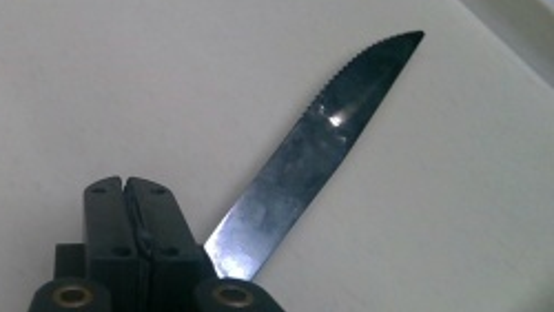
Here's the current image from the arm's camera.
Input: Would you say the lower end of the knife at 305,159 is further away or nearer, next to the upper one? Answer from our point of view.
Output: nearer
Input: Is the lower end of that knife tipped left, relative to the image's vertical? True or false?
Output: true
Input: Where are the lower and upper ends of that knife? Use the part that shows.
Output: 219,272 and 406,25
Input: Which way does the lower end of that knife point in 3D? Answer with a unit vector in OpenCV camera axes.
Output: x=-0.46, y=0.63, z=-0.62
